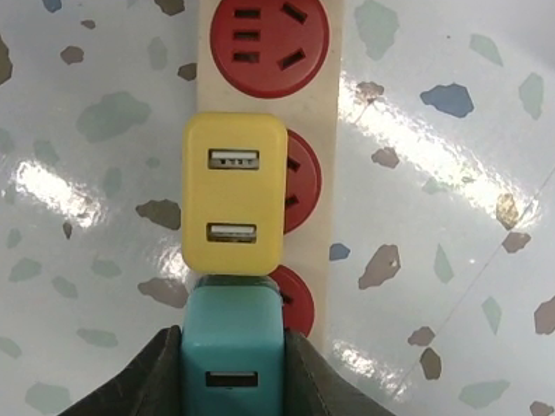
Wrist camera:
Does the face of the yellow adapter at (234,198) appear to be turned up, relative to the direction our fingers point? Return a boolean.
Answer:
True
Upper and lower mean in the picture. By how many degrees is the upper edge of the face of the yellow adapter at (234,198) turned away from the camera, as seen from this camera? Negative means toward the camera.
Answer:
-6
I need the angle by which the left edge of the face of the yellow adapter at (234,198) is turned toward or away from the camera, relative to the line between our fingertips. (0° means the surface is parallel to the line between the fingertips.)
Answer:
Away from the camera by 1 degree
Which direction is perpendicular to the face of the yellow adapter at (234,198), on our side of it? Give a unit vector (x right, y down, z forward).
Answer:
x=0.05, y=0.11, z=-0.99
